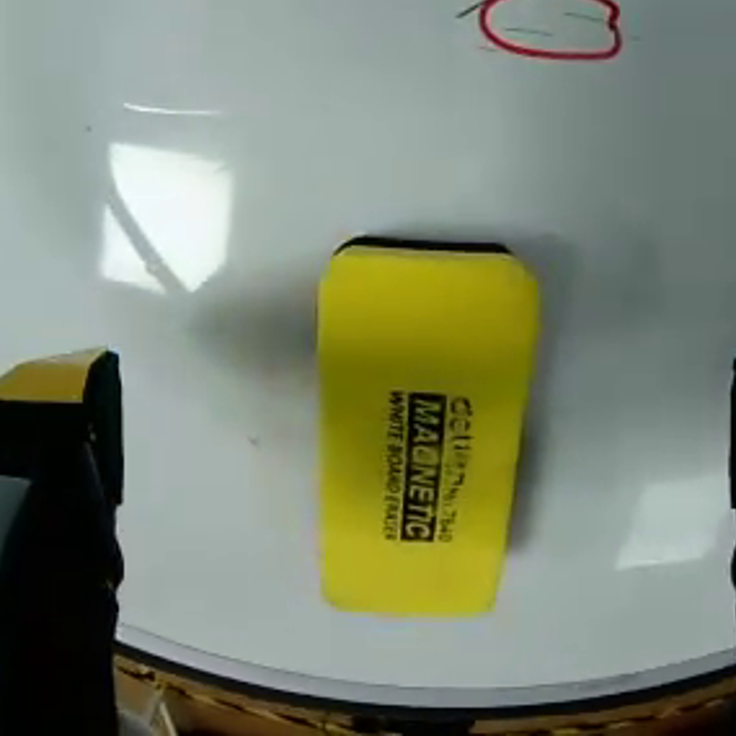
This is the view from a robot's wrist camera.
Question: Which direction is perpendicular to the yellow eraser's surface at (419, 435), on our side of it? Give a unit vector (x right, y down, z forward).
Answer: (-0.09, 0.34, -0.93)

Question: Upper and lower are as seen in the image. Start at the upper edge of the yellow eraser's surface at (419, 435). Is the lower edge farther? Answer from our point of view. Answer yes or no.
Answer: Yes.

